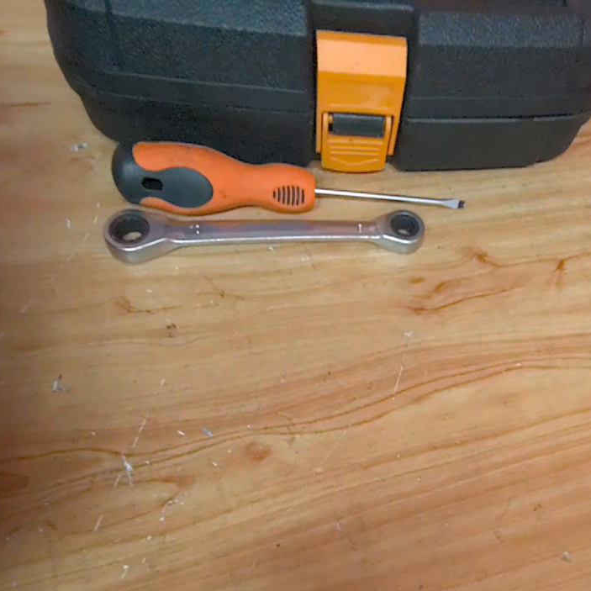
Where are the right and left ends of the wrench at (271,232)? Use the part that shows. (424,230) and (104,235)
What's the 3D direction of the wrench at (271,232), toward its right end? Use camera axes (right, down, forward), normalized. x=1.00, y=-0.06, z=0.05
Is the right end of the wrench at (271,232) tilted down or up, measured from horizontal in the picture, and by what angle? up by 1°
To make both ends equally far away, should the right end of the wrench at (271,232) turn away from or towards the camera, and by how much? turn it towards the camera by 1°
